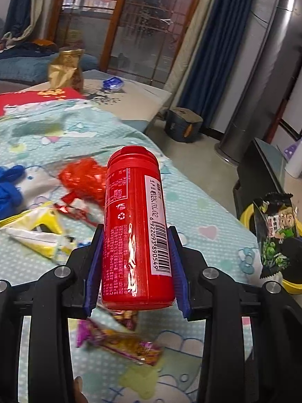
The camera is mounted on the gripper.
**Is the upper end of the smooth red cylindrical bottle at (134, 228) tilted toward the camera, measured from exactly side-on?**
No.

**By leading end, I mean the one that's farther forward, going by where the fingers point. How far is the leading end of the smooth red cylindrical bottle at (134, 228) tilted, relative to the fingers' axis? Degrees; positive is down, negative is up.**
-36

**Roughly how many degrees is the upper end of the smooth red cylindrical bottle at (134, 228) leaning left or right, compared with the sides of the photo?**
Left by 2 deg.

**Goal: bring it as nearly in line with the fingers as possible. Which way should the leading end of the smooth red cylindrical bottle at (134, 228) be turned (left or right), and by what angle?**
Turn it right by 2 deg.

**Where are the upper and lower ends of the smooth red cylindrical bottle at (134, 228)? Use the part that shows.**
(131, 146) and (137, 309)

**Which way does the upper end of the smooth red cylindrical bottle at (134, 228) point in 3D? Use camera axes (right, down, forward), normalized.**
x=-0.08, y=-0.84, z=0.54

